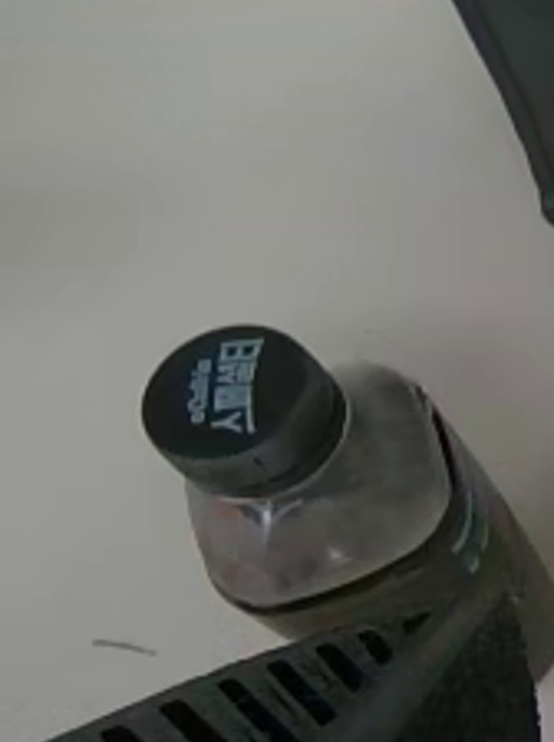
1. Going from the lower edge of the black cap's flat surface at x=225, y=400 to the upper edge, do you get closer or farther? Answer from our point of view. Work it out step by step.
Normal (right, down, forward): (-0.40, -0.48, -0.78)
Result: Farther.
